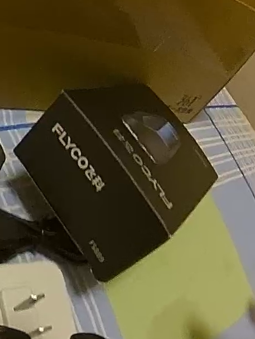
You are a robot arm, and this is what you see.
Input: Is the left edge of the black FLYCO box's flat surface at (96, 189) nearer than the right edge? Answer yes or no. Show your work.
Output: Normal (right, down, forward): x=-0.34, y=0.07, z=-0.94
Result: no
